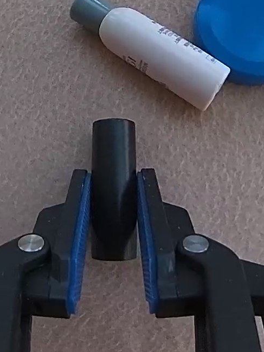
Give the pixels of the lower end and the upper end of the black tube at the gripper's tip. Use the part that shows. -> <115, 261> and <113, 118>
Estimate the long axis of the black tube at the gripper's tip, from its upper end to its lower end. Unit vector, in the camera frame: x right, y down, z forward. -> (0.02, 1.00, -0.03)
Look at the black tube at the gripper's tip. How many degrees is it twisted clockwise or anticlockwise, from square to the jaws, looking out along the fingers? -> Anticlockwise by 1 degree
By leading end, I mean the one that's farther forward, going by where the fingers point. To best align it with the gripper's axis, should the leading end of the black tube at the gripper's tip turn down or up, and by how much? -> Turn it down by 60 degrees
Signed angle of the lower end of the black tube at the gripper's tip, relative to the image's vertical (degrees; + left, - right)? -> -1
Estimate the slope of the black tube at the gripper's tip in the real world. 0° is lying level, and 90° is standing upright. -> 4 degrees
